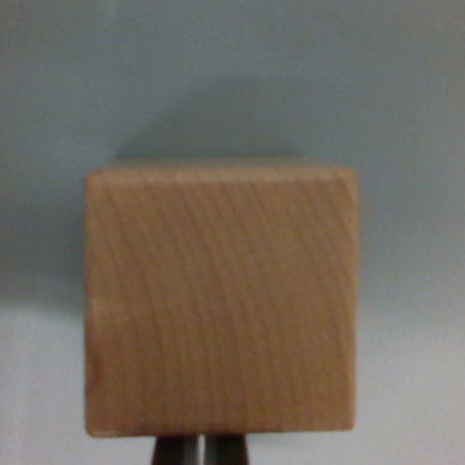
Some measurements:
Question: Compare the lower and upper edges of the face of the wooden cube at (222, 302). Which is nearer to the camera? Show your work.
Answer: Normal (right, down, forward): [0.05, 0.12, -0.99]
Result: upper

